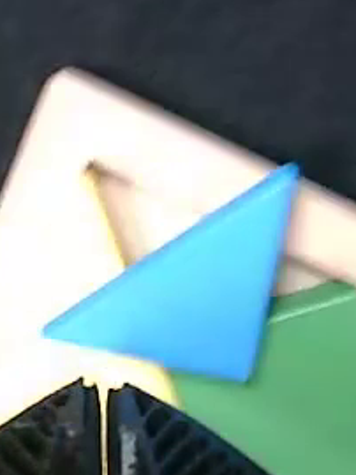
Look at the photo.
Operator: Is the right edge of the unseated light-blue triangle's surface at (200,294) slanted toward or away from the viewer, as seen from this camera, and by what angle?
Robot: 3 deg toward
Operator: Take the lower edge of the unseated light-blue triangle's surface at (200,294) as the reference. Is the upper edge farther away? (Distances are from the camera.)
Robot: no
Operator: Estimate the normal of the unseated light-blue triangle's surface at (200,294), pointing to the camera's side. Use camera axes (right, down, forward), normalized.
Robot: (-0.07, 0.26, -0.96)
